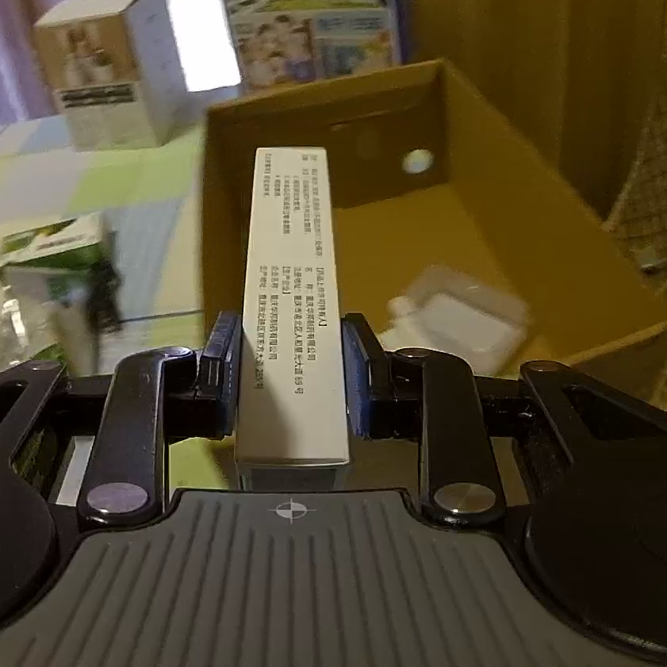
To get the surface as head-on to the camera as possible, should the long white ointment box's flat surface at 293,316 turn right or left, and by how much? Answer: Turn it right by 5 deg.
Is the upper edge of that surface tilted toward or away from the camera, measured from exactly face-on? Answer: Away from the camera.
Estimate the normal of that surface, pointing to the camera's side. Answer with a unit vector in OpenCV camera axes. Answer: x=-0.02, y=-0.67, z=-0.74
